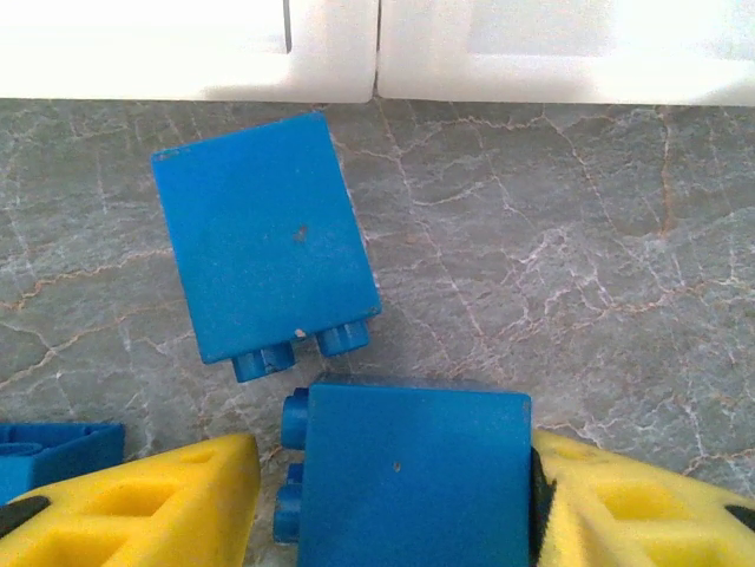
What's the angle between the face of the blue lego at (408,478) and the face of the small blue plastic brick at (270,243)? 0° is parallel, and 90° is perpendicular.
1°
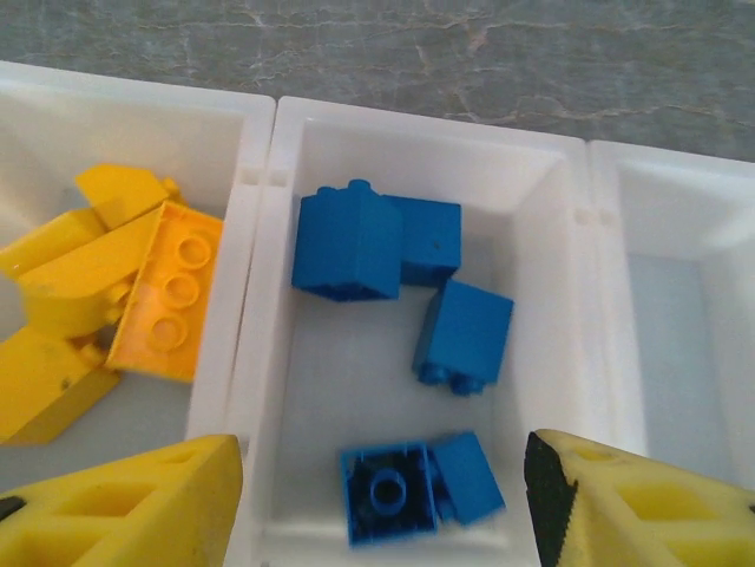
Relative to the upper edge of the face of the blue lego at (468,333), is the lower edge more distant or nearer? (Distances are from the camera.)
Nearer
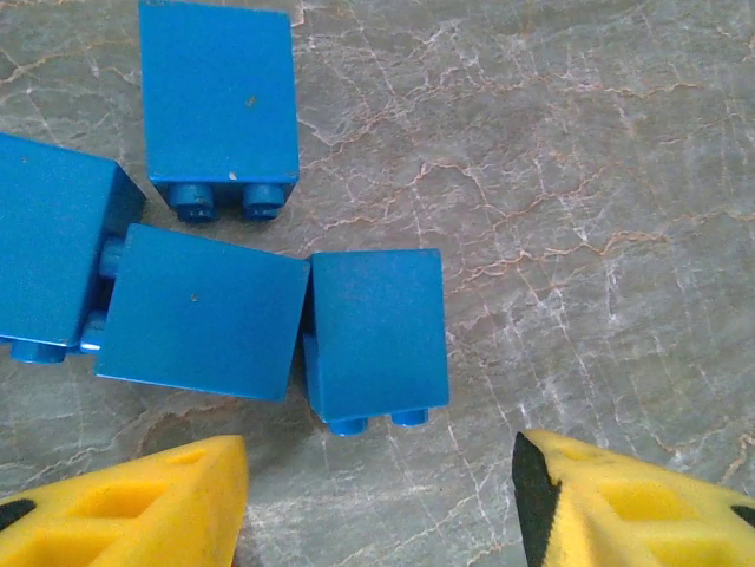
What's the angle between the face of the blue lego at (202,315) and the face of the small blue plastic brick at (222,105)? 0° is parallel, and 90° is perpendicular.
2°
